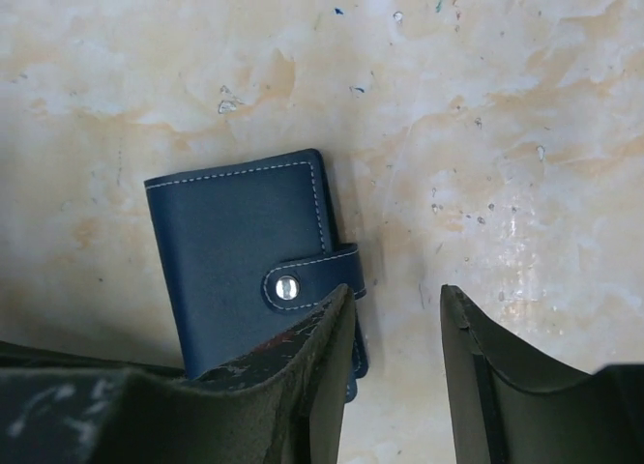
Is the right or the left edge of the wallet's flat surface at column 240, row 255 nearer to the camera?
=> right
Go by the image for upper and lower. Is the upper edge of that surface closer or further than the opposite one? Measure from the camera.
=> closer
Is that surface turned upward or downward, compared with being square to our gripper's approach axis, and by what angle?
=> 45° up
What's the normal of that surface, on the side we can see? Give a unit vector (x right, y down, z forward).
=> [-0.23, 0.08, -0.97]
